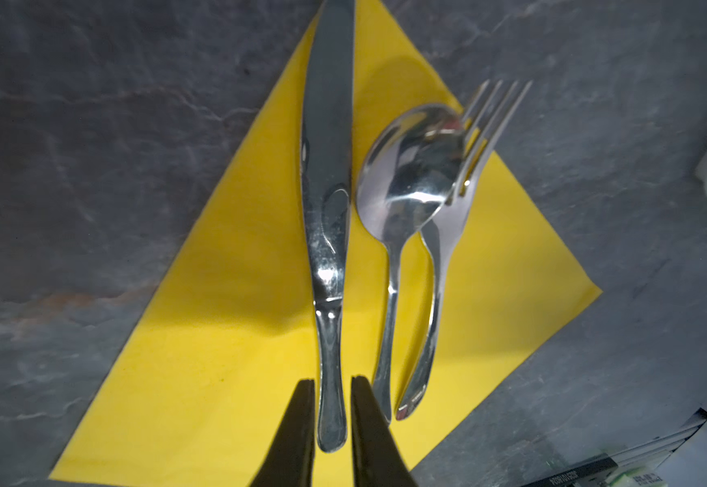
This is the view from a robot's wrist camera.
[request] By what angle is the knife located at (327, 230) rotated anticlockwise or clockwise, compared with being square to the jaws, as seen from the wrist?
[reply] 1 deg anticlockwise
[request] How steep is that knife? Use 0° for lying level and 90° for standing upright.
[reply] 1 deg
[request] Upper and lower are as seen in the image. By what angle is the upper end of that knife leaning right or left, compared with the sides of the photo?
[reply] 0 deg
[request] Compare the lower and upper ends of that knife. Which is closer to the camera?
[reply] upper
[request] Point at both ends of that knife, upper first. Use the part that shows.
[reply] (326, 0) and (329, 452)
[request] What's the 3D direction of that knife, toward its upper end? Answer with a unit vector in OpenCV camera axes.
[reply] x=0.04, y=-0.89, z=-0.46
